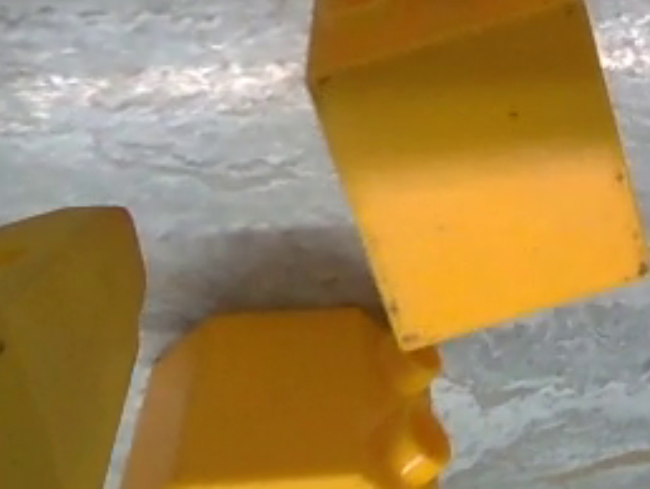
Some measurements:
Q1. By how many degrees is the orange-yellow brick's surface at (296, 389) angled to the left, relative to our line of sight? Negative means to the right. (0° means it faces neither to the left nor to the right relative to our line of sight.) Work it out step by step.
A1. Normal (right, down, forward): x=-0.06, y=-0.81, z=-0.59
Result: 7

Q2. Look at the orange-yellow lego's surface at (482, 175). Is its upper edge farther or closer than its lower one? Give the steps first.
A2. Normal (right, down, forward): x=-0.07, y=0.58, z=-0.81
Result: closer

